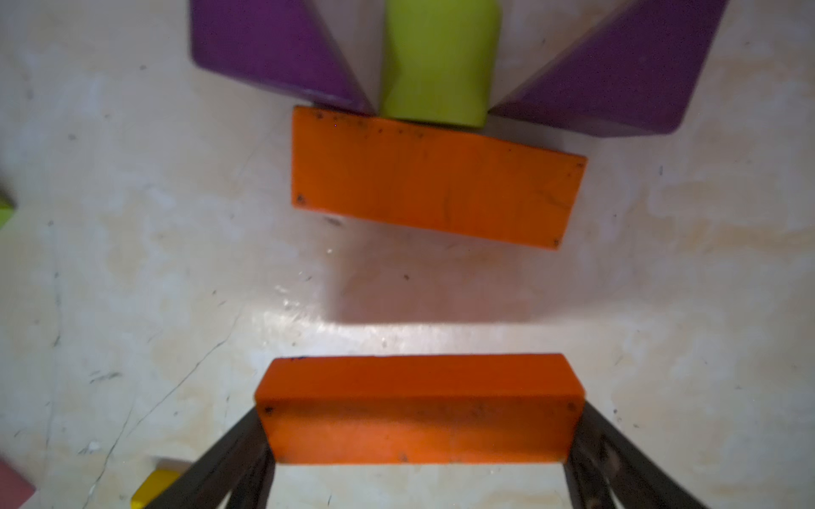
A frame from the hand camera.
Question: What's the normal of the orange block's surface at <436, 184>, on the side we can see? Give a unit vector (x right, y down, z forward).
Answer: [-0.02, 0.33, -0.95]

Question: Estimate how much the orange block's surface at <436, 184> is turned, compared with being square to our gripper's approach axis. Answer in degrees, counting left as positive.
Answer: 0

